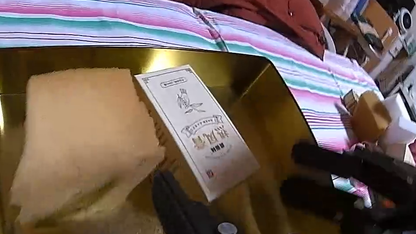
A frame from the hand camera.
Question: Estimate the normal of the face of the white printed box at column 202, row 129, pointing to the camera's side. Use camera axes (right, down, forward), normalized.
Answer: x=0.46, y=-0.55, z=-0.70

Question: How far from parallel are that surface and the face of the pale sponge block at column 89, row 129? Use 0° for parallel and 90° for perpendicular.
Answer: 6°

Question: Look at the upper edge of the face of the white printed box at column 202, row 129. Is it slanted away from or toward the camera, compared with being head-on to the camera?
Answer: Away from the camera

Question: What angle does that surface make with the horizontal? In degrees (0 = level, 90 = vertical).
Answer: 3°

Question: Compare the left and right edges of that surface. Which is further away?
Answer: The right edge

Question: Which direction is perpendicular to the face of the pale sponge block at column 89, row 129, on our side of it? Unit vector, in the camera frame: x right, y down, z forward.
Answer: x=0.54, y=-0.52, z=-0.66

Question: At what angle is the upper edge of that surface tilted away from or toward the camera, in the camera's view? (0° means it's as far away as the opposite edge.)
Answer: 29° away from the camera

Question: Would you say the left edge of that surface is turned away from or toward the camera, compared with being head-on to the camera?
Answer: Toward the camera

